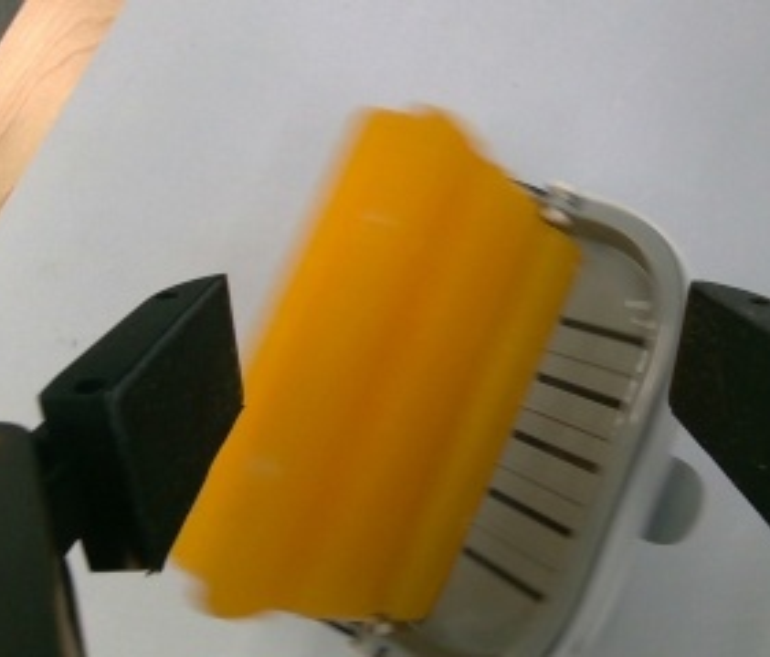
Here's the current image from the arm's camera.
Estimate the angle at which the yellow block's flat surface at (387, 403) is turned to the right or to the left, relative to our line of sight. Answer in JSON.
{"direction": "right", "degrees": 24}
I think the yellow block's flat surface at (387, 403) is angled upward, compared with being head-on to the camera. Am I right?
No.
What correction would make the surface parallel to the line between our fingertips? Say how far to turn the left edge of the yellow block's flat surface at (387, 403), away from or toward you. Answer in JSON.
{"turn": "away", "degrees": 26}
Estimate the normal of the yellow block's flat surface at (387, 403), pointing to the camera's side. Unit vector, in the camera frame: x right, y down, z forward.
(0.40, 0.14, -0.91)
